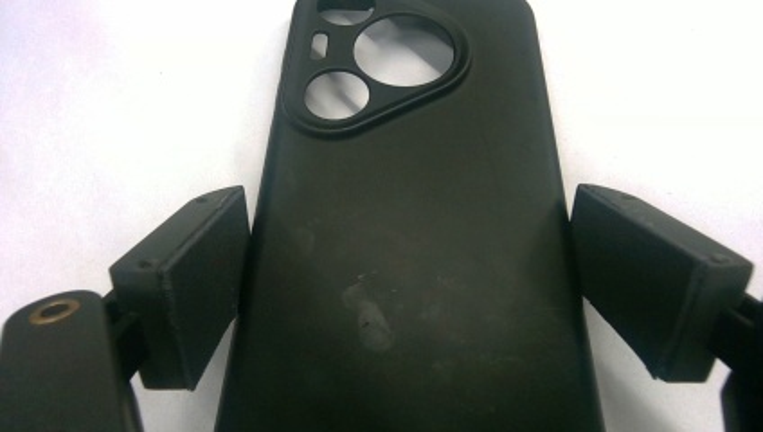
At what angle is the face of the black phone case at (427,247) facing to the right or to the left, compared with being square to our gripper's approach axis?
0 degrees
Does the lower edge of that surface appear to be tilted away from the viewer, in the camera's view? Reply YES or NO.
NO
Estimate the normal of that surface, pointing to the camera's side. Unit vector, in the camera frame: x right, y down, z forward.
(0.01, -0.43, -0.90)
